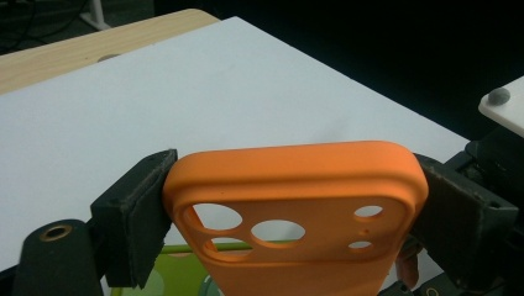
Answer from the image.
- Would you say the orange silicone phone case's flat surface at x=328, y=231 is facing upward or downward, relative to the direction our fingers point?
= Downward.
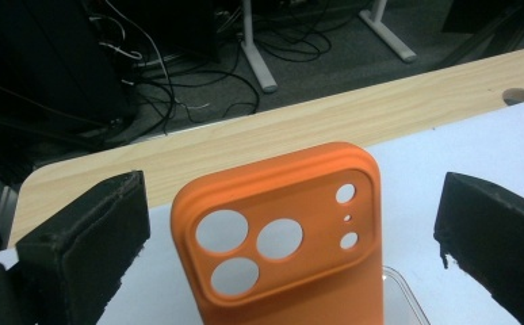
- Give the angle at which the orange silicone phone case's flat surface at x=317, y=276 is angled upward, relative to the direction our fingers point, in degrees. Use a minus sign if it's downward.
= -4
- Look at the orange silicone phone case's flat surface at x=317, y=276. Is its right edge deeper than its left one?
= Yes.
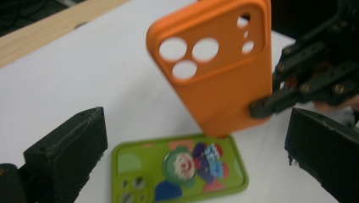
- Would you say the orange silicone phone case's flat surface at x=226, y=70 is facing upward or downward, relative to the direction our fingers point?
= Downward.
